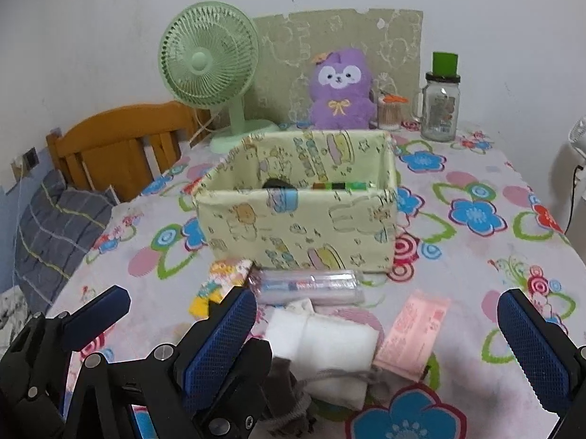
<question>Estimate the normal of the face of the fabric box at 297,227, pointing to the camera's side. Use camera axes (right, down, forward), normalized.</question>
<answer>[-0.22, 0.60, -0.77]</answer>
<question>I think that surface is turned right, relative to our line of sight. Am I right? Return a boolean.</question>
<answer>False</answer>
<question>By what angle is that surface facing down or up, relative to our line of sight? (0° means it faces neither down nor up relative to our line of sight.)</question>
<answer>39 deg down</answer>
